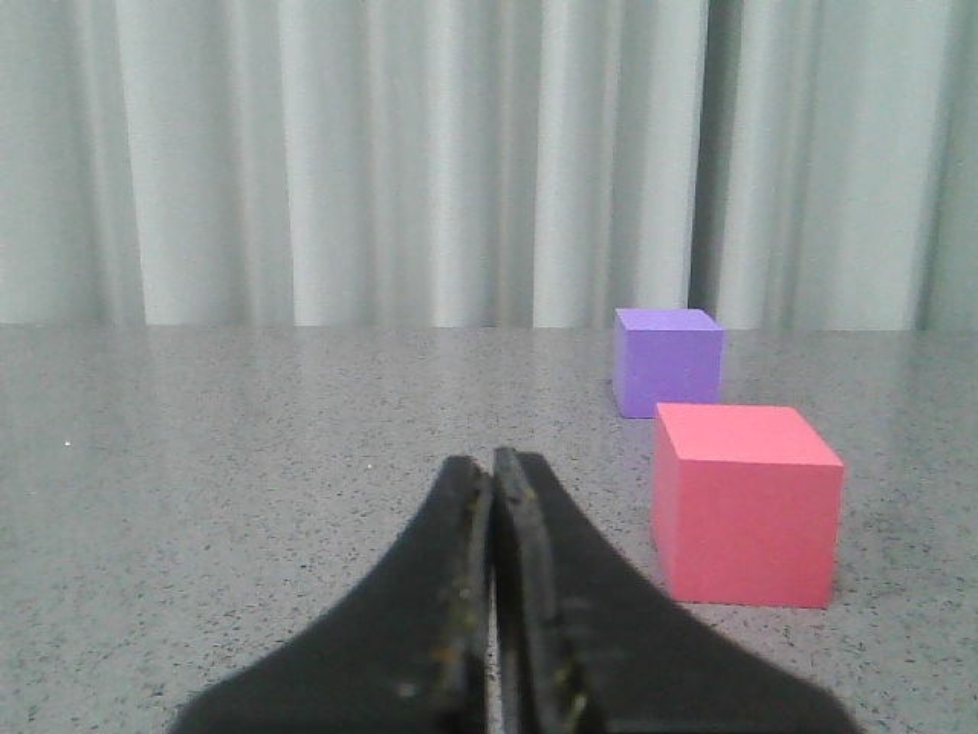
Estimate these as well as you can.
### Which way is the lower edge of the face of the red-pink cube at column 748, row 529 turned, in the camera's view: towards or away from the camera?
Away.

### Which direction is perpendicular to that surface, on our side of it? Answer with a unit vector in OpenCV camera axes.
(-0.12, 0.32, -0.94)

